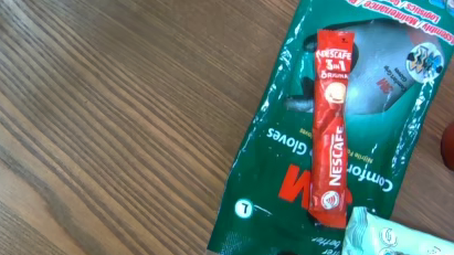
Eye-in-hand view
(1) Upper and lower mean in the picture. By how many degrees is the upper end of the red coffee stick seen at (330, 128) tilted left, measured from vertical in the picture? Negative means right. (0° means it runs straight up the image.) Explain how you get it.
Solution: Ends: upper (332, 28); lower (327, 226)
Result: -2
